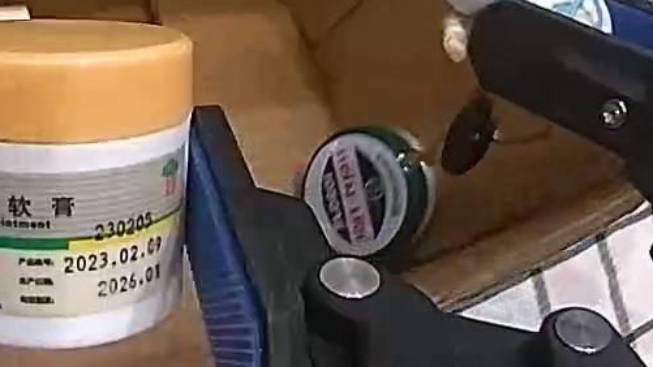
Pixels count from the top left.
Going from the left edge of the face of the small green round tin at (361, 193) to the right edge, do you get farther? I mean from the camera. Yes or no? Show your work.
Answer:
Normal (right, down, forward): (-0.75, -0.01, -0.67)
Result: No.
